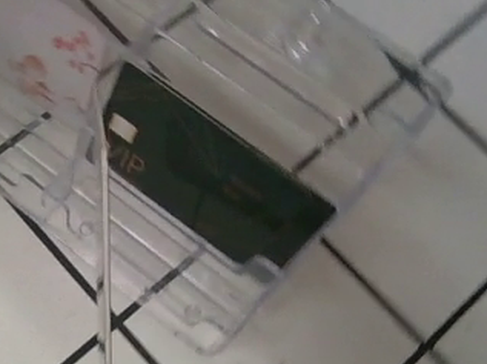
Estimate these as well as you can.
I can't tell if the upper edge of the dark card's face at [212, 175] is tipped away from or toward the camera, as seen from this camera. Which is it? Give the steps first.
Normal (right, down, forward): x=-0.40, y=0.48, z=-0.78
Result: toward
